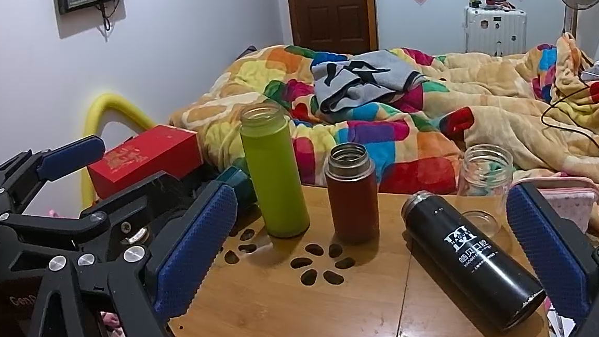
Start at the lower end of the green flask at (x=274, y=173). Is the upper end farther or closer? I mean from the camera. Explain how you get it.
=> Ends: upper (x=257, y=107); lower (x=293, y=238)
Axis, lower to upper (right, down, forward): [-0.19, -0.85, -0.50]
Result: Closer
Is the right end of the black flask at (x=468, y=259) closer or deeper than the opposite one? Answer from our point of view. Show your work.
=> Ends: right (x=529, y=316); left (x=407, y=199)
Axis, left to right (right, down, forward): [0.26, 0.49, -0.83]
Result: Closer
